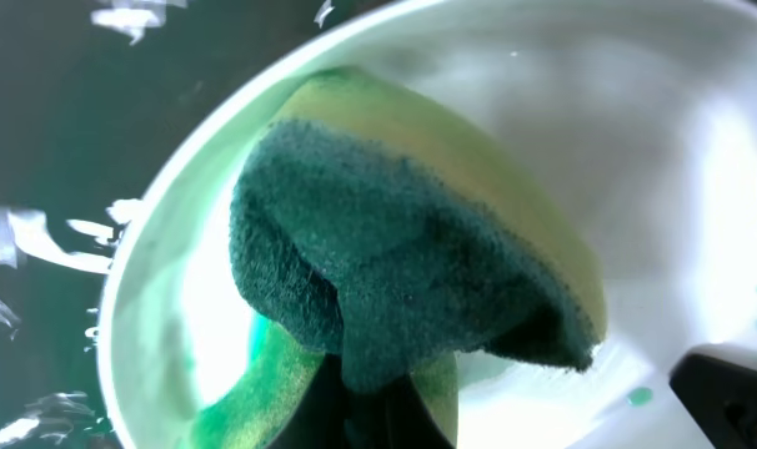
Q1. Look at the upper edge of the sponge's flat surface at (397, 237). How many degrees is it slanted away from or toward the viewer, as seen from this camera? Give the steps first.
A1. Normal (right, down, forward): [0.00, 0.04, -1.00]
Result: 4° toward the viewer

